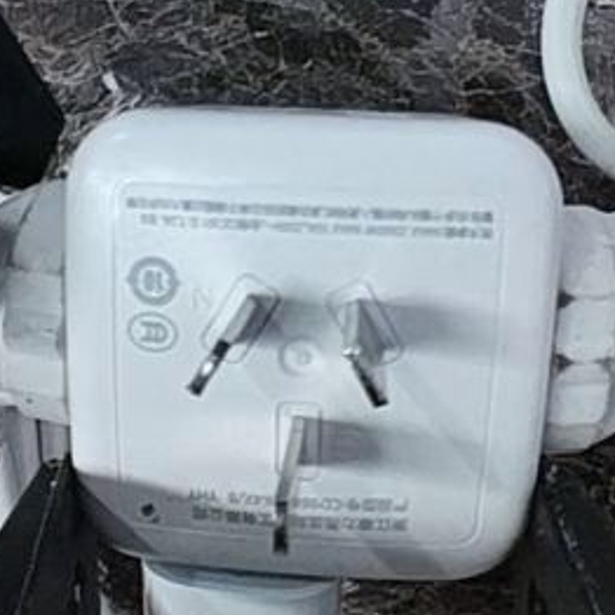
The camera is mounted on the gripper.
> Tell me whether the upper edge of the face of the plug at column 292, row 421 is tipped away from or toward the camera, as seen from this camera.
toward
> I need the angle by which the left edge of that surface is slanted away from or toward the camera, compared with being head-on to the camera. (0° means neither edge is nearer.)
5° away
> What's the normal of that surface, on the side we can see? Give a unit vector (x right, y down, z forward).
x=-0.07, y=0.24, z=-0.97
